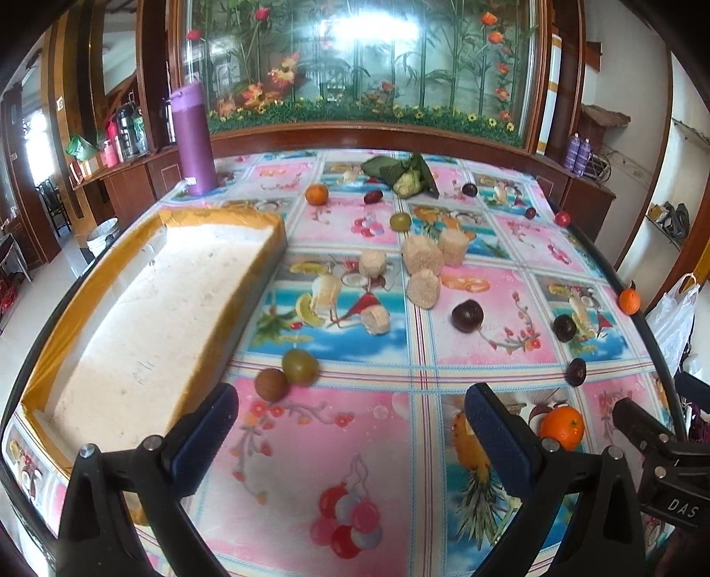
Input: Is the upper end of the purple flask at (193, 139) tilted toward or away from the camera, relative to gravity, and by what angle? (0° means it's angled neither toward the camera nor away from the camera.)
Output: 0 deg.
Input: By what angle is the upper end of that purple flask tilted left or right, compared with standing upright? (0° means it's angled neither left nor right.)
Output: Left by 1 deg.
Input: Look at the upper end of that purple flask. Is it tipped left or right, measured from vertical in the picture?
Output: Left.
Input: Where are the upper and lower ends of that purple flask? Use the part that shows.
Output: (185, 85) and (205, 193)
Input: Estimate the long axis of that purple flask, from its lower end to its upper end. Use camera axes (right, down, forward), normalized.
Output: [0.02, -0.73, -0.68]
